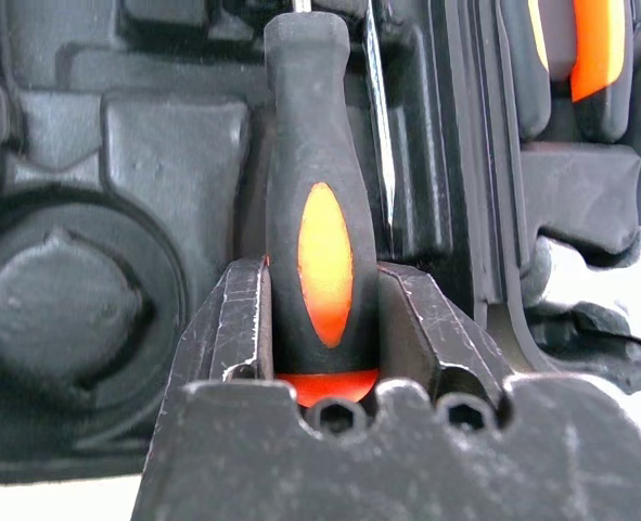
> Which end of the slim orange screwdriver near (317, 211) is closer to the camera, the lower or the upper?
the lower end
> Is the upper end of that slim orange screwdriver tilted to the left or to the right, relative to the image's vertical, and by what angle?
to the left by 4°
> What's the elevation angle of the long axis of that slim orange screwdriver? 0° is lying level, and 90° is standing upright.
0°
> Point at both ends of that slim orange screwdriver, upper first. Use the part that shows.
(304, 0) and (329, 404)
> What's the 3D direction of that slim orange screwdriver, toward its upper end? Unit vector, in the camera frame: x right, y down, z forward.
(-0.06, -0.99, 0.09)
